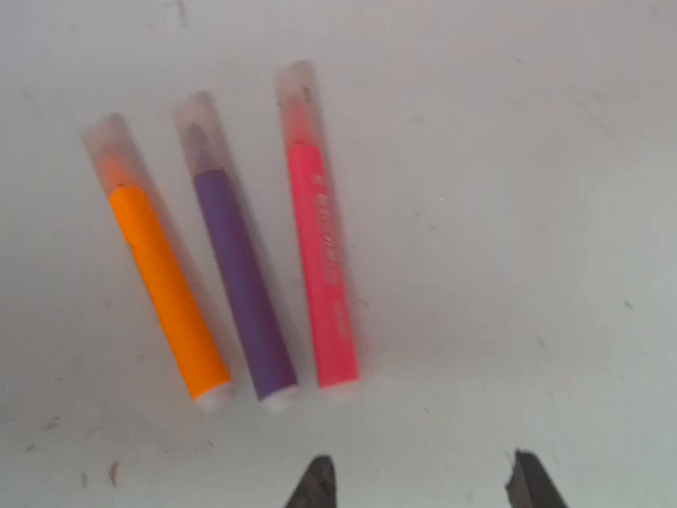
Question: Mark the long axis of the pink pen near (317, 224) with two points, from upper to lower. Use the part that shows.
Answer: (293, 62) and (342, 390)

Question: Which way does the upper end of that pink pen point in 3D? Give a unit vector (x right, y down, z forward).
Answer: (-0.17, -0.94, 0.28)

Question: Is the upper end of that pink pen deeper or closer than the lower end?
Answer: deeper

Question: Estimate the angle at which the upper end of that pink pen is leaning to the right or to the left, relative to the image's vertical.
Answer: 8° left

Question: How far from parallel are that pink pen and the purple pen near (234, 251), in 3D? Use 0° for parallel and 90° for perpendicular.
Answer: 12°

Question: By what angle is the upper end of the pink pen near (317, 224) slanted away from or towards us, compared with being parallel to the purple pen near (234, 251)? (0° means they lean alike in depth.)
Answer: 2° towards

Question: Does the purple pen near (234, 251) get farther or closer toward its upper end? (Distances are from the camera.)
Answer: farther

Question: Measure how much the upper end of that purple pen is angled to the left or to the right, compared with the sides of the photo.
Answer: 17° left

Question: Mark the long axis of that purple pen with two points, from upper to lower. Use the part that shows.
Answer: (187, 95) and (282, 409)

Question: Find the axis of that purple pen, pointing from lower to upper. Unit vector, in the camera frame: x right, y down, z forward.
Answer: (-0.36, -0.88, 0.31)

